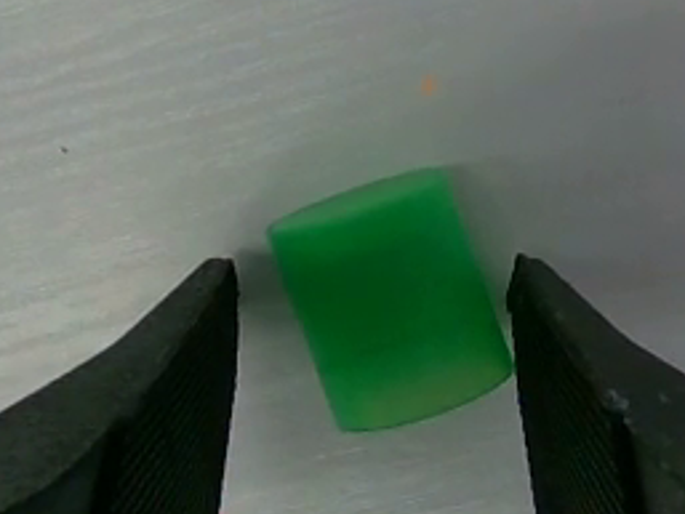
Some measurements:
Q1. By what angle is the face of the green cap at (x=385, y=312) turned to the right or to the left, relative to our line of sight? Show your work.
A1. Normal (right, down, forward): (-0.11, 0.30, -0.95)
Result: 4° to the left

